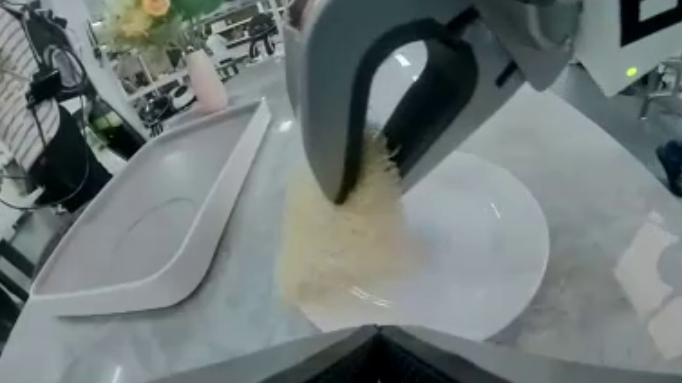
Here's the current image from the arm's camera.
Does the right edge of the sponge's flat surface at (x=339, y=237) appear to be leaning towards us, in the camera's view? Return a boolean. true
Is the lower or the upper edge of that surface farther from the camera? upper
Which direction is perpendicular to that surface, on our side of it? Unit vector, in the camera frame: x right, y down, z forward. (-0.31, -0.35, -0.88)
